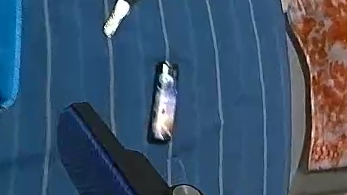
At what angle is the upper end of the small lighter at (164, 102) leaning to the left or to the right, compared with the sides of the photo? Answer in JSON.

{"direction": "right", "degrees": 6}

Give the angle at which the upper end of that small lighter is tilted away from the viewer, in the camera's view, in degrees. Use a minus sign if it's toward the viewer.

11

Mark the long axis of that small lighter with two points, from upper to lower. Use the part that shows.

(167, 60) and (159, 144)

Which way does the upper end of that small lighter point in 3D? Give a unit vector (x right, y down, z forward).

(0.05, -0.98, 0.20)

